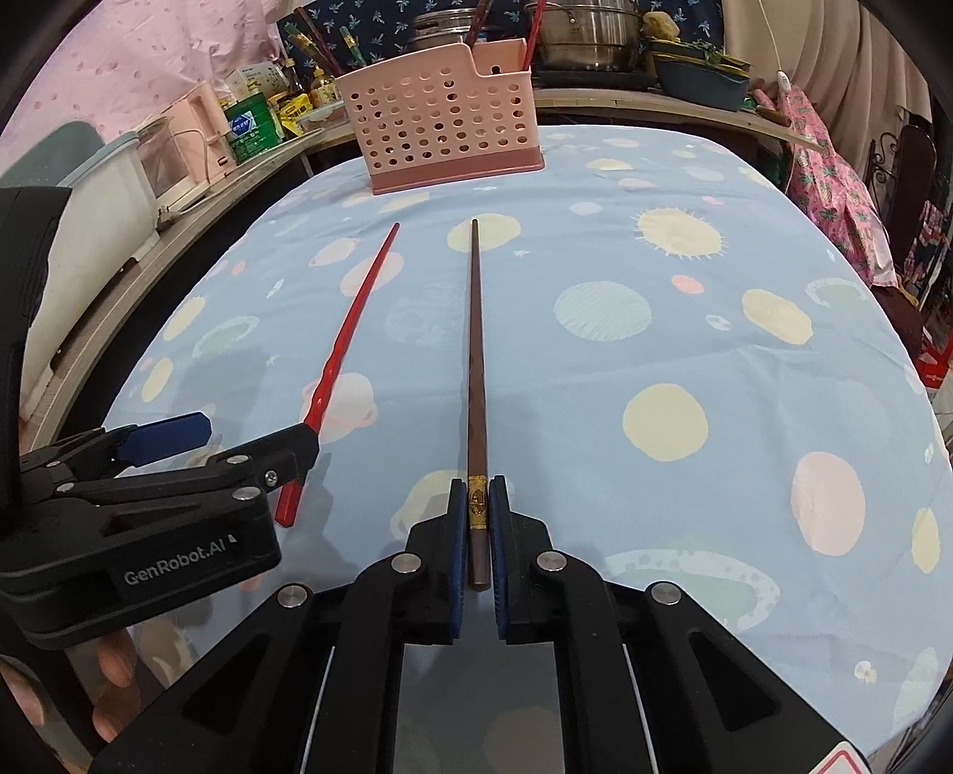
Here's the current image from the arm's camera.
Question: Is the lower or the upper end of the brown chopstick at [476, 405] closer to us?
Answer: The lower end

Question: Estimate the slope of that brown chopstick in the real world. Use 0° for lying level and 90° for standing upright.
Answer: 2°

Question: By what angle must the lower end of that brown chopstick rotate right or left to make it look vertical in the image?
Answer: Turn it 1° left

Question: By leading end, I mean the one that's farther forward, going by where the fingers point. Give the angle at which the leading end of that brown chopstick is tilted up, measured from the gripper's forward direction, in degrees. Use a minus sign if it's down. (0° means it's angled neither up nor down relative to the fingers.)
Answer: 37

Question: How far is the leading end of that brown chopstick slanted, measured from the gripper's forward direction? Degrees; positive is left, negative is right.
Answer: 1

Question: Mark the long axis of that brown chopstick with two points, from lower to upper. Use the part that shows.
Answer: [479, 592] and [474, 219]

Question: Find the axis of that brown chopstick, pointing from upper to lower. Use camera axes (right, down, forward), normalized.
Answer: (0.01, 0.76, -0.65)

